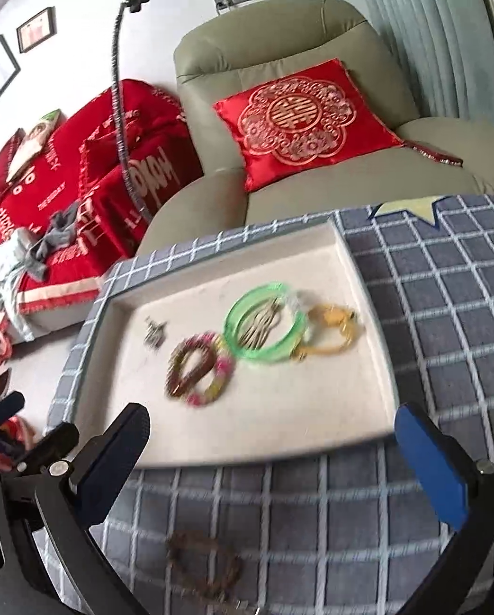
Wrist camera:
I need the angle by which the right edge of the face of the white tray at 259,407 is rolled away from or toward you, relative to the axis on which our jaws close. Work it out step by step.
Normal (right, down, forward): (-0.38, -0.61, -0.70)
Line between the fingertips: (1.00, 0.00, -0.08)
Result: toward by 19°
